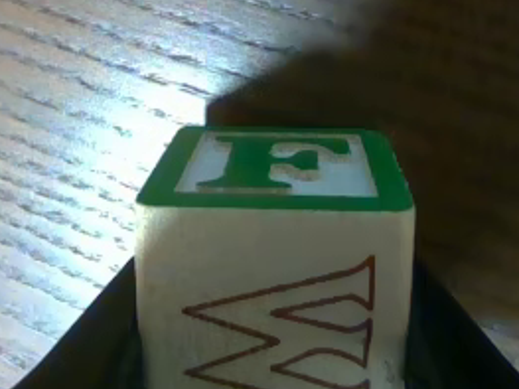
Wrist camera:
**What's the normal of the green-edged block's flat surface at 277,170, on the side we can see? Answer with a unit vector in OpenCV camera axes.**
[-0.01, -0.89, -0.45]

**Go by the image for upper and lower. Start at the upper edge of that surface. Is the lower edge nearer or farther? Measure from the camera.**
Nearer.

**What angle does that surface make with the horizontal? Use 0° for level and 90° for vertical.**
85 degrees.

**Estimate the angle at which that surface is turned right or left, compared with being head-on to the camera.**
0 degrees.

